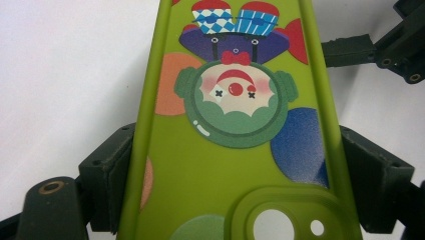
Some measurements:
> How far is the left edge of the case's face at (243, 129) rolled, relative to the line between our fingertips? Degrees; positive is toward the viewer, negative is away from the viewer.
-1
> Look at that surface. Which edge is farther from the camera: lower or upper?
The upper edge.
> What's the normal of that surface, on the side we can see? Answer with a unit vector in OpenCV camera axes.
(-0.01, -0.36, -0.93)
